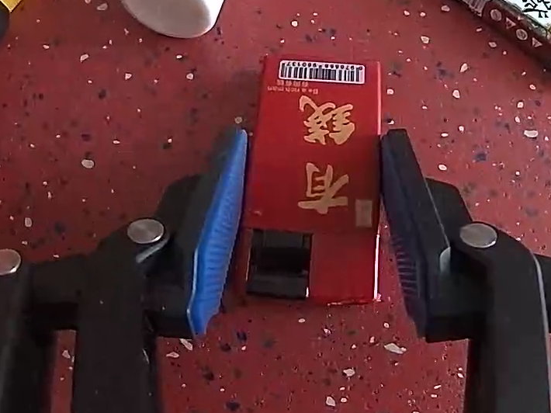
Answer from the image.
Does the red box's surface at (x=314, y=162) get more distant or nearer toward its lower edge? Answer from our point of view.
Nearer.

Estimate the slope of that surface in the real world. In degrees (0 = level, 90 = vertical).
0°.

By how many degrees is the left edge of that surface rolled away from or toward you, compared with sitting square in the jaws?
1° toward.

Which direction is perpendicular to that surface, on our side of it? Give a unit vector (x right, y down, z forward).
[-0.04, -0.28, -0.96]

